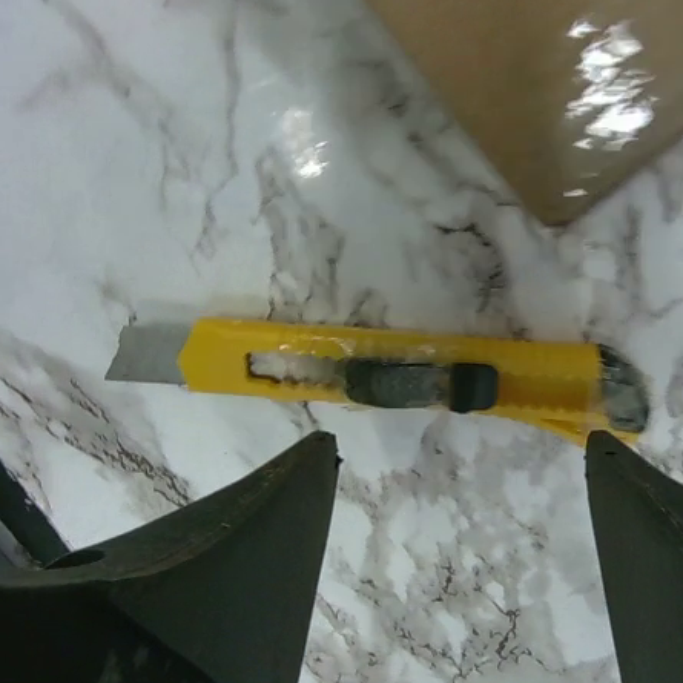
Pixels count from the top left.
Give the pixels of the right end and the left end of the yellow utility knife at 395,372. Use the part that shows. 649,397 and 110,343
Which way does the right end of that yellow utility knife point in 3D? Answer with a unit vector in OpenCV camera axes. x=0.98, y=0.10, z=-0.15
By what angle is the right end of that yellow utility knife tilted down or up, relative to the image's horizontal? 6° down.
